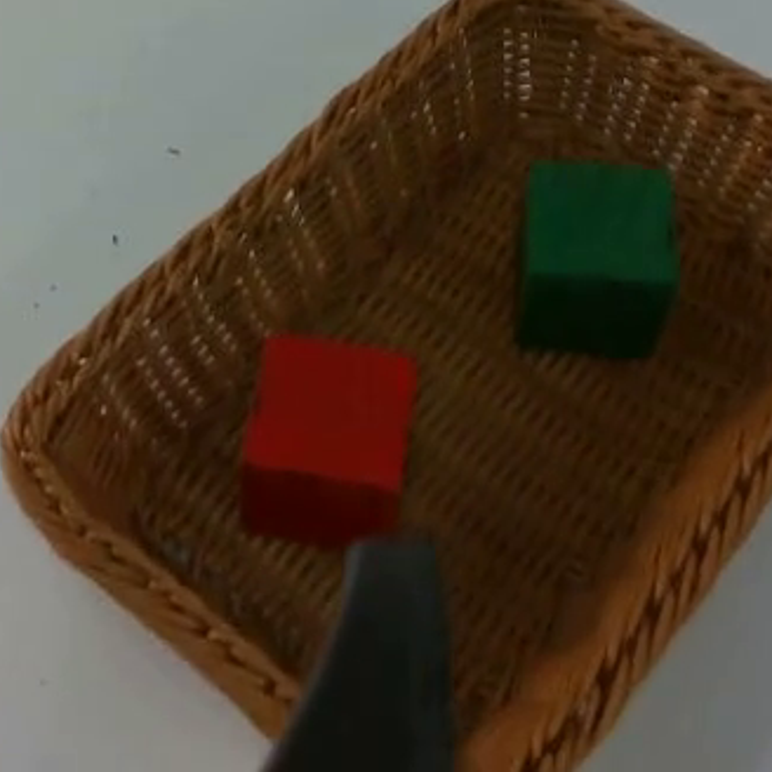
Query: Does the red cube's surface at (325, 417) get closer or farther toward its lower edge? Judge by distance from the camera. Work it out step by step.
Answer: Normal (right, down, forward): [0.05, -0.52, -0.86]
Result: Closer.
